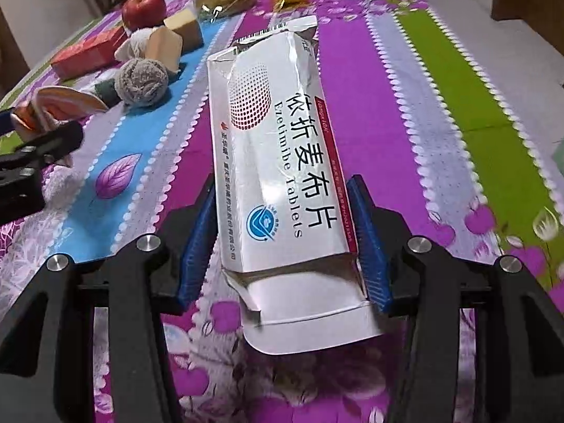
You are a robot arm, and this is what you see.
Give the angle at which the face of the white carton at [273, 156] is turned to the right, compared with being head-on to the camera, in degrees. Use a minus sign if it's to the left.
-26

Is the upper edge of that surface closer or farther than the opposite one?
Farther

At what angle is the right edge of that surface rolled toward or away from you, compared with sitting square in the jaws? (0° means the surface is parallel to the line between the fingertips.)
22° toward me

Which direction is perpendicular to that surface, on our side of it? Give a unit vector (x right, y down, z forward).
x=-0.39, y=-0.23, z=-0.89

